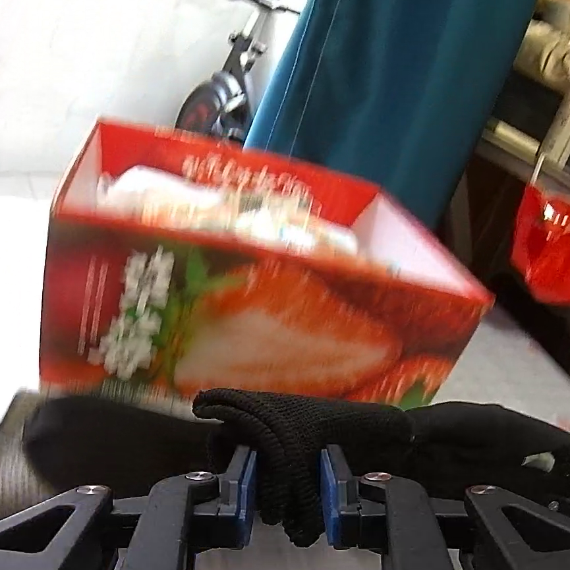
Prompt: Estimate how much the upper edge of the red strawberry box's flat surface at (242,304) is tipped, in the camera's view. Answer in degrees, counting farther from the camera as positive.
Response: -33

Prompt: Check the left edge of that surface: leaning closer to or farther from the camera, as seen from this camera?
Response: Closer

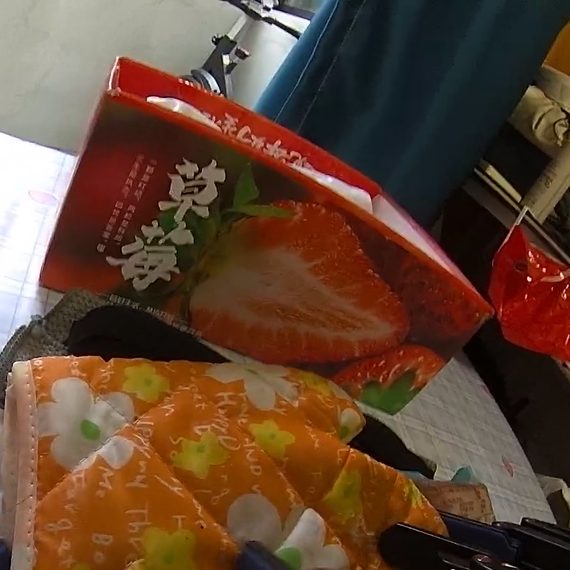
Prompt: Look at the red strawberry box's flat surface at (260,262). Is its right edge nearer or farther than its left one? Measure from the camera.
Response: Farther

